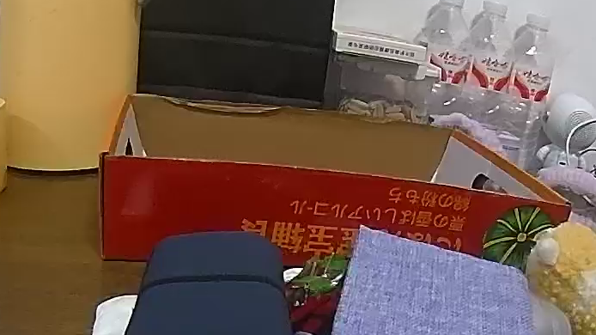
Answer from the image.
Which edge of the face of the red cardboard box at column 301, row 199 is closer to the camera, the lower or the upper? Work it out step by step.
Normal (right, down, forward): [0.17, 0.32, -0.93]
Result: the upper edge
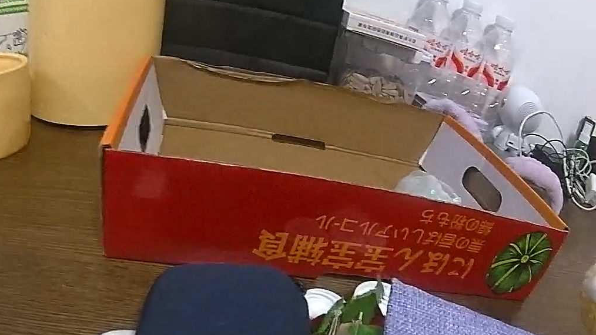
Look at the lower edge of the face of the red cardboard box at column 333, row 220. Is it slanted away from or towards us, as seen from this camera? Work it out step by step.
Normal (right, down, forward): [0.17, 0.49, -0.85]
Result: away from us
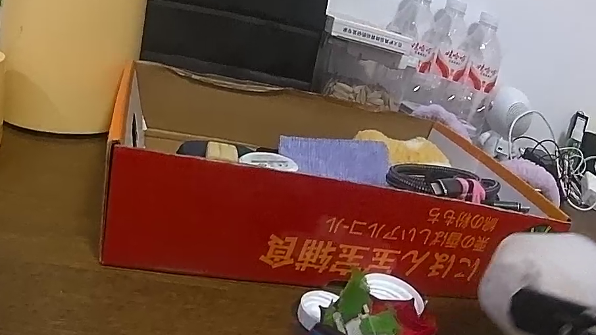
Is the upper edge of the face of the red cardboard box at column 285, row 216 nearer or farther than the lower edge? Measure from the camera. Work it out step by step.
Normal (right, down, forward): [0.25, 0.43, -0.87]
Result: nearer
